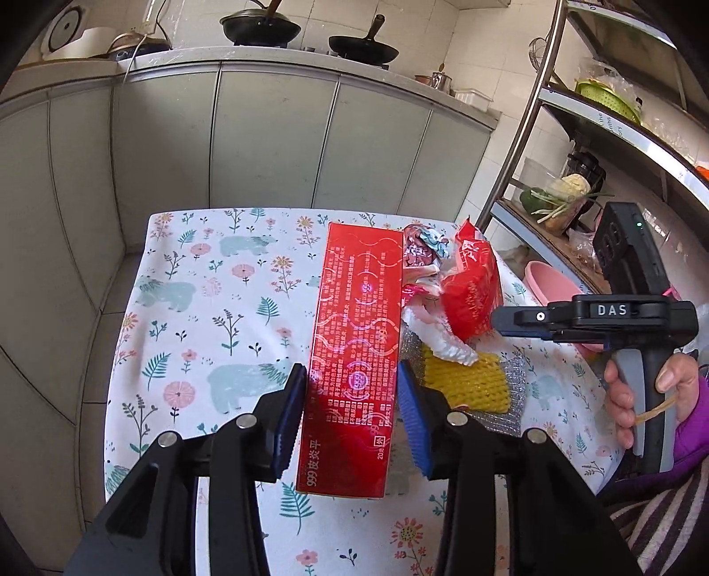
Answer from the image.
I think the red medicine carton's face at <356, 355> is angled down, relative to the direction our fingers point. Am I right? No
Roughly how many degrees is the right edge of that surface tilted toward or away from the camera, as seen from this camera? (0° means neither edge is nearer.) Away by 3 degrees
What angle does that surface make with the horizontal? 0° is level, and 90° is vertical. 31 degrees
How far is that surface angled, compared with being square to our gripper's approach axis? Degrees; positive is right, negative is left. 2
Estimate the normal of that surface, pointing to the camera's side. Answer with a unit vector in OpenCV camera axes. [0.05, -0.36, -0.93]
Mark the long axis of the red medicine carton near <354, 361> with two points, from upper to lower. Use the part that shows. <365, 225> and <341, 496>
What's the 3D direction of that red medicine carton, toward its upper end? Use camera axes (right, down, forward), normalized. [0.09, -0.93, 0.35]
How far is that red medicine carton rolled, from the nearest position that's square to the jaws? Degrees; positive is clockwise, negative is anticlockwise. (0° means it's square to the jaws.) 6
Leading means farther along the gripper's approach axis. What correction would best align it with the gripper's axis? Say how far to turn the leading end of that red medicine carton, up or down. Turn it down by 57 degrees
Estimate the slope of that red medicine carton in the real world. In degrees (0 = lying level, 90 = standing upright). 30 degrees
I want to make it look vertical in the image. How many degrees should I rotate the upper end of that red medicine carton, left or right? Turn it left by 5 degrees
